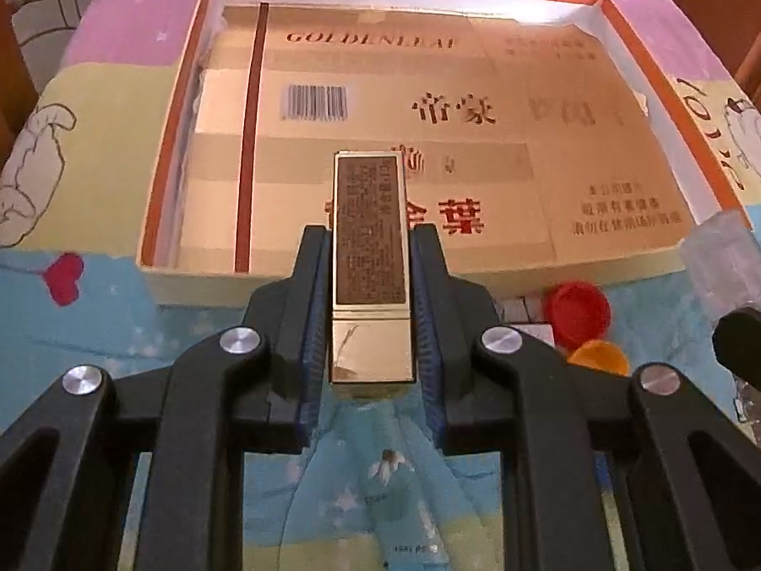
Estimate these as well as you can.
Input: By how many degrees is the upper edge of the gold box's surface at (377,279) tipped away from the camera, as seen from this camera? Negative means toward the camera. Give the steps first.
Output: Normal (right, down, forward): (0.00, -0.33, -0.94)
Result: 20
